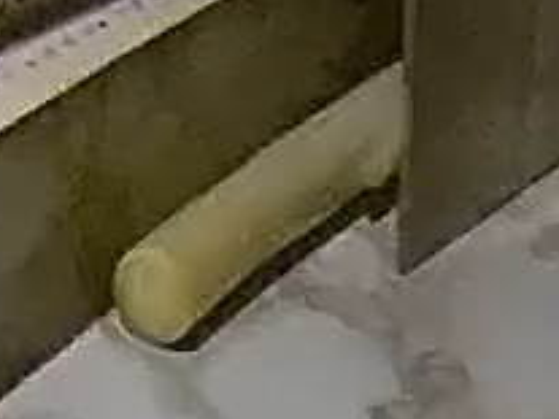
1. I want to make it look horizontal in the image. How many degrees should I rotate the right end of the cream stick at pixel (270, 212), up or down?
Turn it down by 39°.
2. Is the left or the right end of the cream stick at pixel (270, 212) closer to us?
The left end.
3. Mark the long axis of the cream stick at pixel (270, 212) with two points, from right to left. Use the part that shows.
(420, 96) and (123, 334)
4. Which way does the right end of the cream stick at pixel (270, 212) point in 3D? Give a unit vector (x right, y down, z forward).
[0.47, -0.41, 0.78]
